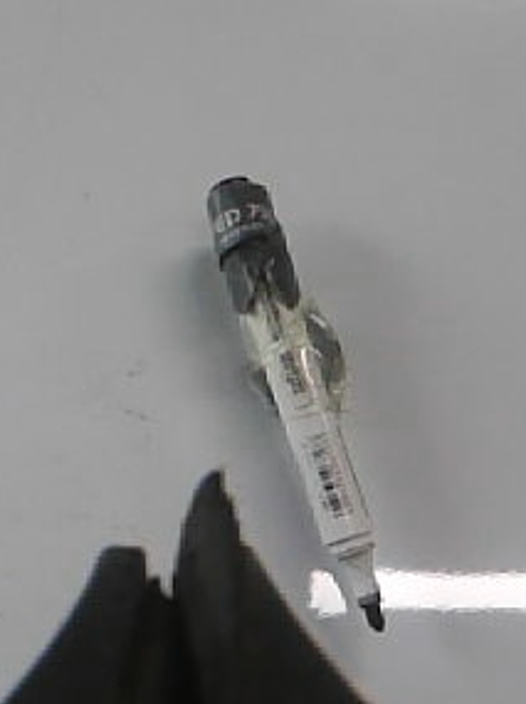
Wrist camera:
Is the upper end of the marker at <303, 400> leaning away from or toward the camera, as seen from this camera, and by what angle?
away from the camera by 7 deg
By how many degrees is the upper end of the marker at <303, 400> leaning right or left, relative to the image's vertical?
left by 18 deg
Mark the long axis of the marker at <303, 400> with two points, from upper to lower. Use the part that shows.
<230, 178> and <378, 629>
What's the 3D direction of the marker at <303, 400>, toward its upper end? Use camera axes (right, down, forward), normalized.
(-0.30, -0.94, 0.16)
